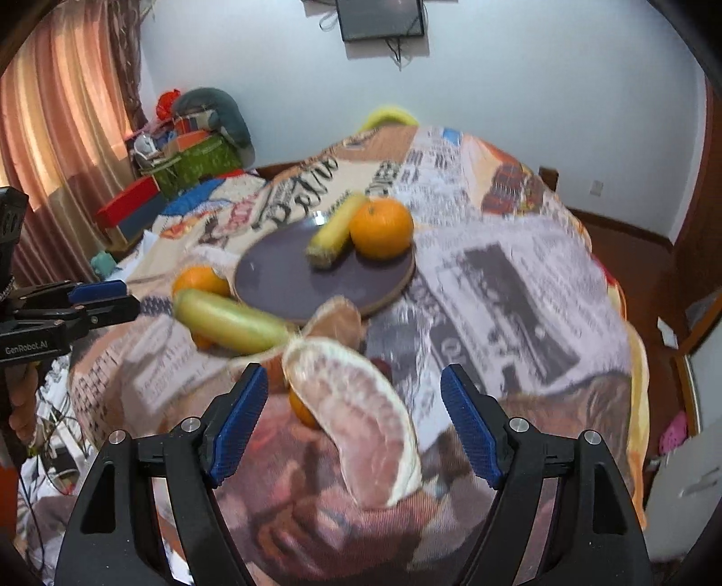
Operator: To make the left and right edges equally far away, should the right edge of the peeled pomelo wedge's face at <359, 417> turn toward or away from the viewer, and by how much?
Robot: turn it 9 deg toward the viewer
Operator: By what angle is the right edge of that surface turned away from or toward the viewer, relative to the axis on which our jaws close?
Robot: 7 deg away
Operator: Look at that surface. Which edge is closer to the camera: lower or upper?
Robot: lower
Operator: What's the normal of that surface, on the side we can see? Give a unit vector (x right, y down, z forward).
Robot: [0.15, -0.59, -0.79]
